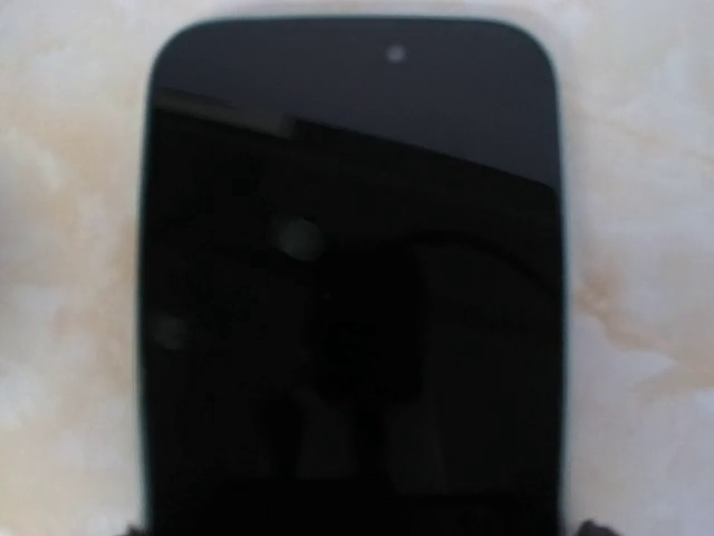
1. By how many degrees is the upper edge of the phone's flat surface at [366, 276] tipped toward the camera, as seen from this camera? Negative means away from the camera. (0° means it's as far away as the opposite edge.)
-2
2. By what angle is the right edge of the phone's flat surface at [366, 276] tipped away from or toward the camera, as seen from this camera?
1° away.
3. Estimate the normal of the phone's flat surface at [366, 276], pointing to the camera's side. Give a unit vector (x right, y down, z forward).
(0.00, -0.05, -1.00)
